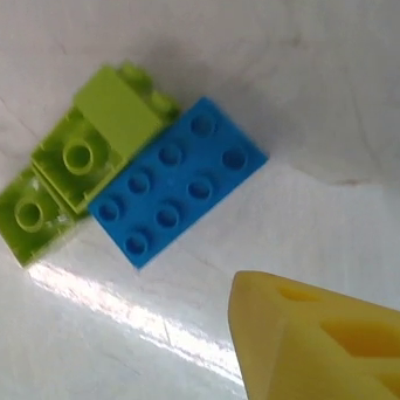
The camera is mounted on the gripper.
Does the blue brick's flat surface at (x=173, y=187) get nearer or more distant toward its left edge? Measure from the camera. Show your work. Normal (right, down, forward): [-0.12, 0.16, -0.98]
Result: more distant
